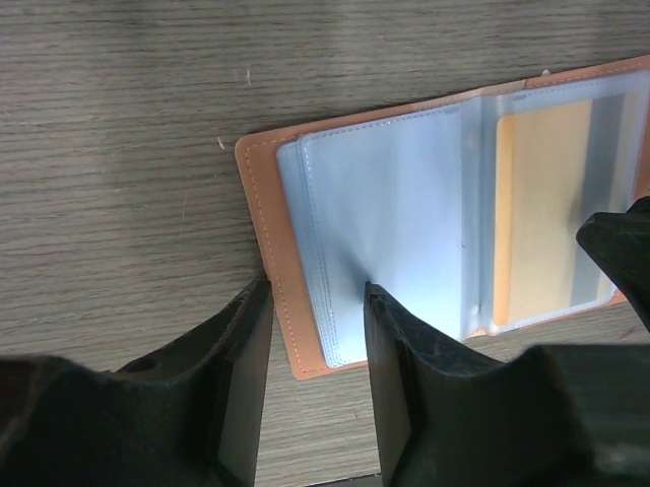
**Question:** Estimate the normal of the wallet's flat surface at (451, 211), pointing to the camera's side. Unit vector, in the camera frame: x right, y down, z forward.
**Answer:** x=0.16, y=0.39, z=-0.91

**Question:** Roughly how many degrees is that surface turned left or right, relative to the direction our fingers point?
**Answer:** Right by 10°

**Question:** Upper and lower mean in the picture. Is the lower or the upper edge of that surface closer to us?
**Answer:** Upper

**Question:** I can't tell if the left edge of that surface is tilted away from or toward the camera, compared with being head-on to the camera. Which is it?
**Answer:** Toward

